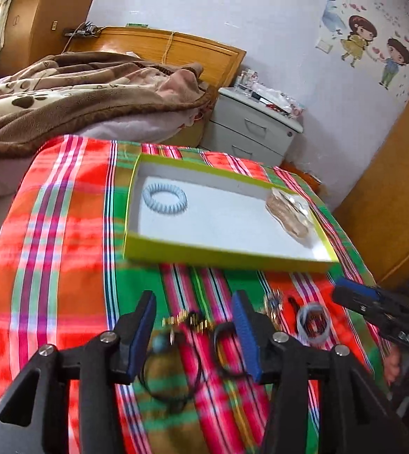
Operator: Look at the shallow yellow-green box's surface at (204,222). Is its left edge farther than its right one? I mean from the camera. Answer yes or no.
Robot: No
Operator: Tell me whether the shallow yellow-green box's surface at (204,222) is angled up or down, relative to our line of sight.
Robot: Up
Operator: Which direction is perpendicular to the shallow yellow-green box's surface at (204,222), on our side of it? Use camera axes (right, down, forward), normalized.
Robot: (0.35, -0.66, -0.66)
